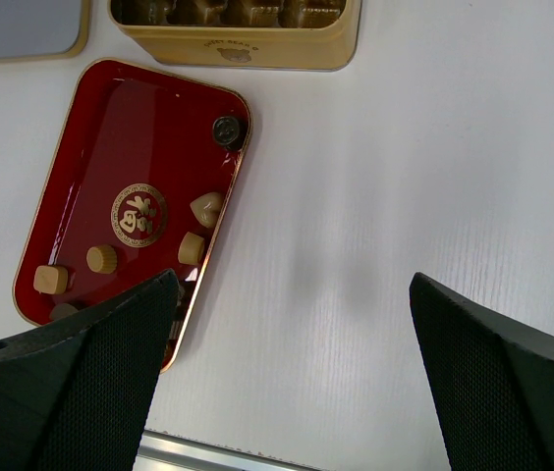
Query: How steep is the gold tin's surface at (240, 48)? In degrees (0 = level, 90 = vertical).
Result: 89°
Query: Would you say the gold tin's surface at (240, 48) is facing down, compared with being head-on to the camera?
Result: Yes
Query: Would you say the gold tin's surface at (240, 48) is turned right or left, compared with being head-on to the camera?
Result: Left
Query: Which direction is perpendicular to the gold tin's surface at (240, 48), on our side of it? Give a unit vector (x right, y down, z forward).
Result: (-0.14, 0.99, -0.02)
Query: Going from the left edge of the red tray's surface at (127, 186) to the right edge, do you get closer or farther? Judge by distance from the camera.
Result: Closer
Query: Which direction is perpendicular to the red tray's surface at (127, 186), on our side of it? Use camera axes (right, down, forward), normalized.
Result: (-0.26, -0.04, -0.96)
